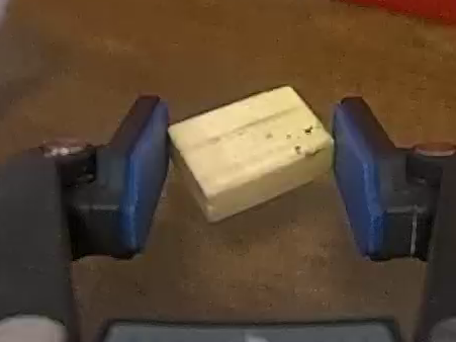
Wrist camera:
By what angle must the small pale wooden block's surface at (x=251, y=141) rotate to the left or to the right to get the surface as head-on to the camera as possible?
turn it left by 1 degree
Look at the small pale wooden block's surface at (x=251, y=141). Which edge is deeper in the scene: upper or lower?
upper
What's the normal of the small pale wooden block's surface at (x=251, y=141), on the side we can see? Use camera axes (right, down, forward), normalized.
x=0.00, y=-0.65, z=-0.76
